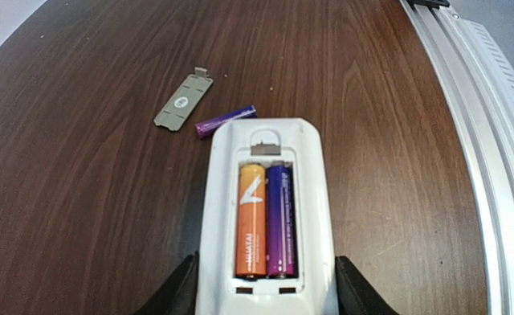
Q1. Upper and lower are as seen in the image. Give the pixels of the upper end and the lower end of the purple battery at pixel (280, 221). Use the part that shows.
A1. (278, 165) and (281, 277)

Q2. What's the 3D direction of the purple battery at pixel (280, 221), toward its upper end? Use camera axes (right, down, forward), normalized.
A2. x=0.02, y=-0.83, z=0.55

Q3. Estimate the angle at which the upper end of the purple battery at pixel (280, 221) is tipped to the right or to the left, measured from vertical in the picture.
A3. left by 1 deg

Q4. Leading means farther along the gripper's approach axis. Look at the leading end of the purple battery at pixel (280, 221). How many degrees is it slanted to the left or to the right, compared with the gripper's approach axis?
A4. 0 deg

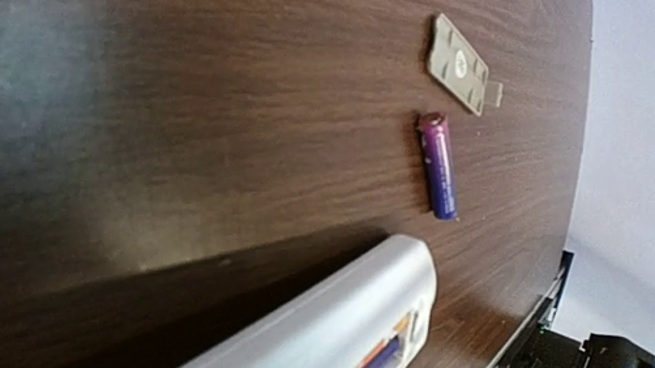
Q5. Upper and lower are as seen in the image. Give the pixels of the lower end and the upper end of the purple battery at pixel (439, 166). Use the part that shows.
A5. (446, 220) and (430, 113)

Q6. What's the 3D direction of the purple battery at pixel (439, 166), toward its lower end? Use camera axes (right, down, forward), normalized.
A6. x=0.27, y=0.79, z=0.55

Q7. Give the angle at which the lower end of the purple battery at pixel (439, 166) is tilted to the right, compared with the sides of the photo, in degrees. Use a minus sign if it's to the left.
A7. 9

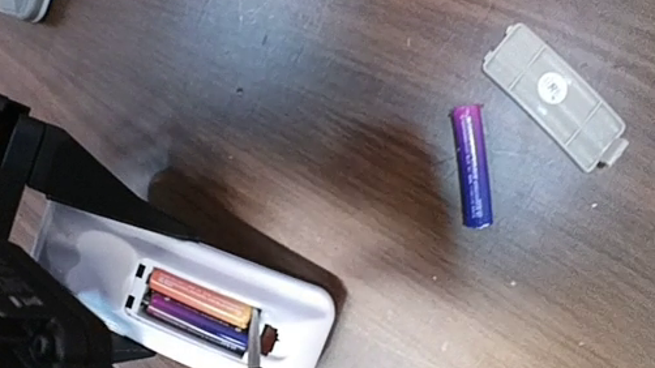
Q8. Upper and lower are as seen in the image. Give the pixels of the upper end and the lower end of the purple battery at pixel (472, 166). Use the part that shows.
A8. (464, 105) and (478, 228)

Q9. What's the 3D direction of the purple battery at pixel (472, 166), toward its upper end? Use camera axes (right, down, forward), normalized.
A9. x=-0.12, y=-0.99, z=-0.02

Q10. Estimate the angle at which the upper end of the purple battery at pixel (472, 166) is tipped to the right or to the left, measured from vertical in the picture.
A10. left by 7 deg

